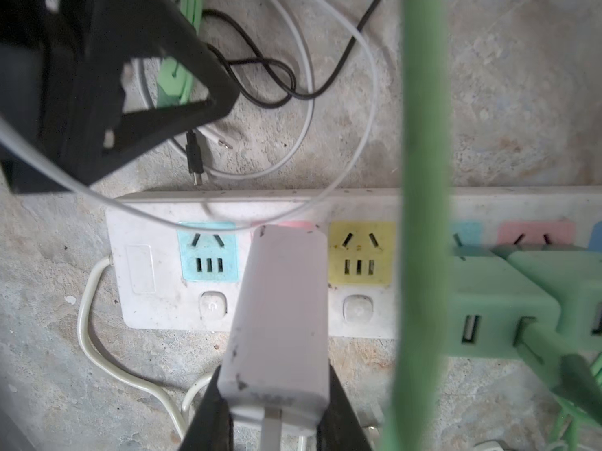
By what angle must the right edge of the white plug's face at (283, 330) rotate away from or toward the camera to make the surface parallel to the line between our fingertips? Turn it 2° toward the camera.
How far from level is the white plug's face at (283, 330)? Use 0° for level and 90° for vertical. 56°.
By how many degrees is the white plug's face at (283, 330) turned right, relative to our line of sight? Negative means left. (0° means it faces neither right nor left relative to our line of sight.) 3
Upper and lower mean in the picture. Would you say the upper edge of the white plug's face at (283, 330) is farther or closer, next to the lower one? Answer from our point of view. Farther.
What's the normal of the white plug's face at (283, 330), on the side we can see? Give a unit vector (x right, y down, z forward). (0.10, -0.66, -0.74)
